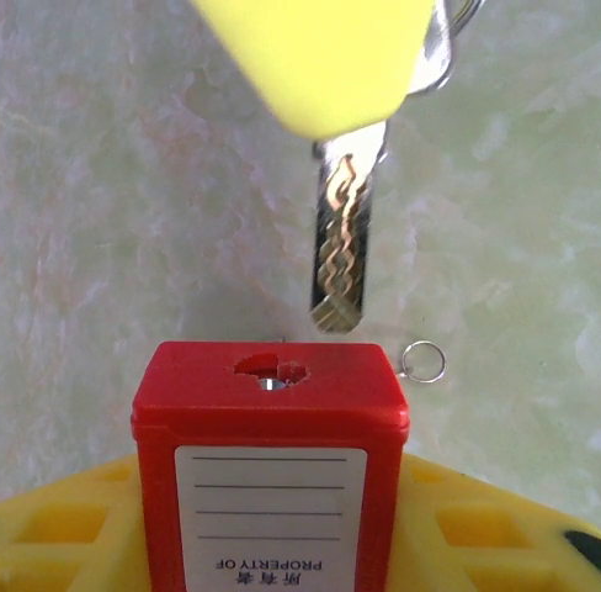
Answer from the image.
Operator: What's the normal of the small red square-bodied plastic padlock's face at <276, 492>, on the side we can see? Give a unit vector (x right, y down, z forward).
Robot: (0.05, 0.31, -0.95)
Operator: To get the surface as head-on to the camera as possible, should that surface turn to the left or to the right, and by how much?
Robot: 0°
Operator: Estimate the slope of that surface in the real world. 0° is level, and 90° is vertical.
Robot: 38°
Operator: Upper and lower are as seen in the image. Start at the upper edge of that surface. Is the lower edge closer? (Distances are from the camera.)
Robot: No
